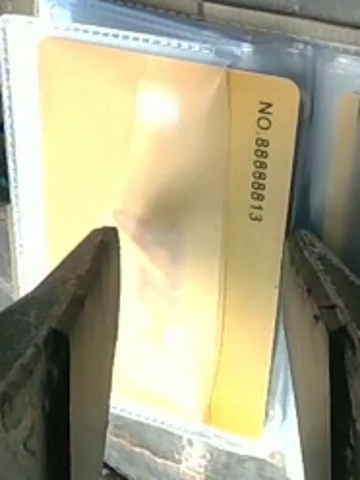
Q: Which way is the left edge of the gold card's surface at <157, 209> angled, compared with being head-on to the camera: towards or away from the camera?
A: Away
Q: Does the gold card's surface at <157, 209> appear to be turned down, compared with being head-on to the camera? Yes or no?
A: Yes
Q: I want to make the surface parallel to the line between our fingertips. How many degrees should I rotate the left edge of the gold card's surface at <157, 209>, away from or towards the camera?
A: Turn it 27 degrees towards the camera
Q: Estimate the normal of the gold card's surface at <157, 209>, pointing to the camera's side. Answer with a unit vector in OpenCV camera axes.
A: (-0.48, 0.44, -0.76)
